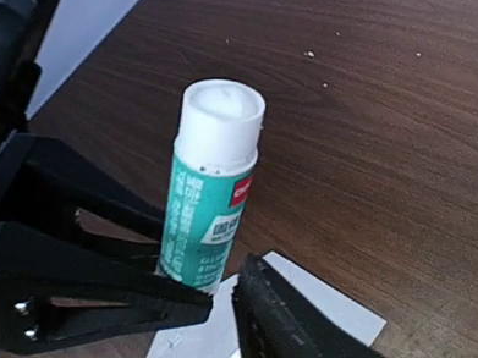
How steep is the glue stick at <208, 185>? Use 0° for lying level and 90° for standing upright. 56 degrees
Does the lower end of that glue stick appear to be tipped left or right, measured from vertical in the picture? Left
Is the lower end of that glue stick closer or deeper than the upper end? Deeper
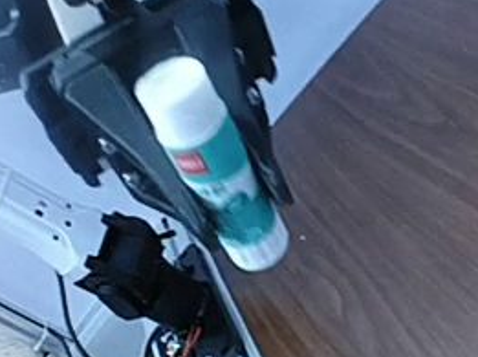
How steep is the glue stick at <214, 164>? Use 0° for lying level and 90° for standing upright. 65 degrees
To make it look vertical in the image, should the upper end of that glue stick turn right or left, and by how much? Turn it 28 degrees right
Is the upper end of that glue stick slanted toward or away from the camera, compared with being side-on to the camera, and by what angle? 37 degrees toward
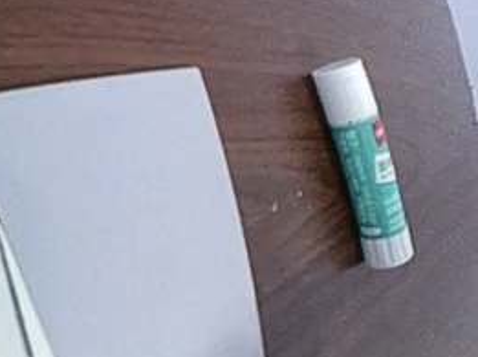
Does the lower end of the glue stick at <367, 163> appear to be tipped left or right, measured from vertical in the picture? Right
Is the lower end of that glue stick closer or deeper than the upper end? Deeper
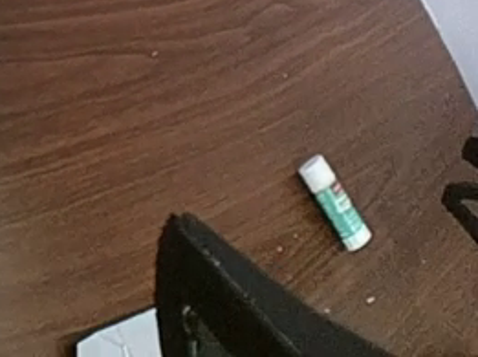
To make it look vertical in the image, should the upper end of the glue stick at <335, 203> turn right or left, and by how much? Turn it 31 degrees right
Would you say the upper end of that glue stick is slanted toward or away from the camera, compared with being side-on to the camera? Toward
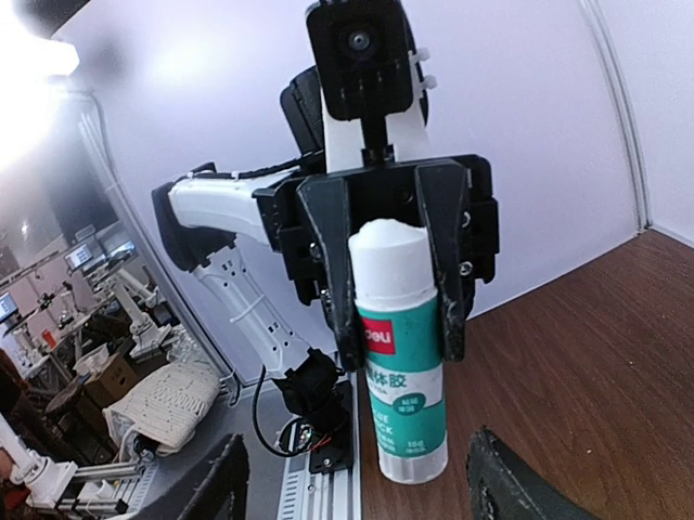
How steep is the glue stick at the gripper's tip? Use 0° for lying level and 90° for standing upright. 73 degrees
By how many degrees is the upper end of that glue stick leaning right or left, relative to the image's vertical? 8 degrees left
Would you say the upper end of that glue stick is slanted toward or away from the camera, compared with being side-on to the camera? Toward
